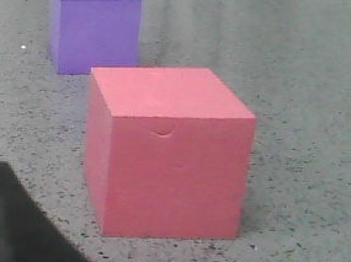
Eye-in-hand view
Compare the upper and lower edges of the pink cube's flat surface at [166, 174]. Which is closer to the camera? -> Upper
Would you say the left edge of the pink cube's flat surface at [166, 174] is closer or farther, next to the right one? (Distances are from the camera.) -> Closer
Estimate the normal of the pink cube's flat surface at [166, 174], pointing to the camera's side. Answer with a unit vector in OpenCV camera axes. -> [0.22, 0.44, -0.87]
